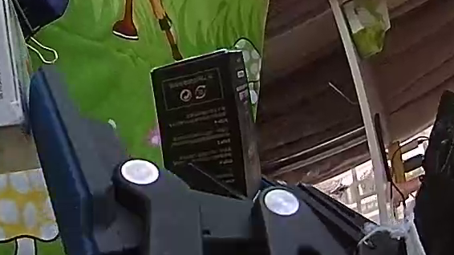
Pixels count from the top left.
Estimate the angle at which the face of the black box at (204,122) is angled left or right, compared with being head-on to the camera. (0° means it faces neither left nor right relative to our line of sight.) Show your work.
Normal (right, down, forward): (-0.17, 0.19, -0.97)
Result: 12° left

